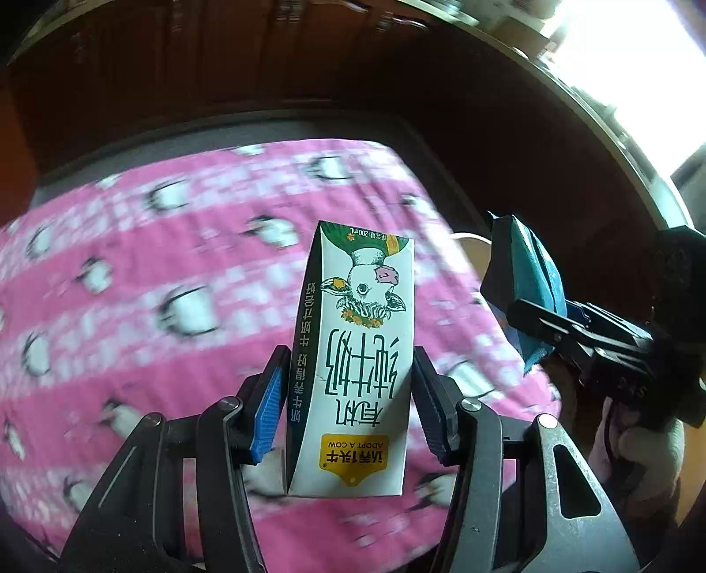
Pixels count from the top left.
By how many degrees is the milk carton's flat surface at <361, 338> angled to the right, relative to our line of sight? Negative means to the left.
15
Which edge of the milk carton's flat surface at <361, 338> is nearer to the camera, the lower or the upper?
Lower
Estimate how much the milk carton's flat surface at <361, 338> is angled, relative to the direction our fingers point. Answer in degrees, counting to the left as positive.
-15
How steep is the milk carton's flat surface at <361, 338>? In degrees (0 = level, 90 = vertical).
6 deg
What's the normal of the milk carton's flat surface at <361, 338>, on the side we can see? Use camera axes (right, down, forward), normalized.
(0.23, -0.36, -0.90)
